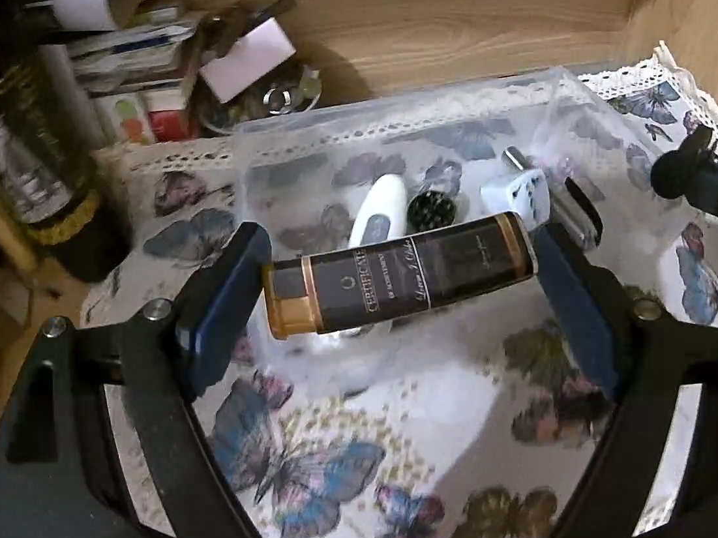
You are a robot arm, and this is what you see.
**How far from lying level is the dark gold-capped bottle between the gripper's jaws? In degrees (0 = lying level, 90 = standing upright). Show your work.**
Ends: right (530, 240); left (266, 306)
Axis, left to right (right, down, forward): [0.97, -0.23, 0.01]
Up: [-0.04, -0.53, -0.85]
Result: 4°

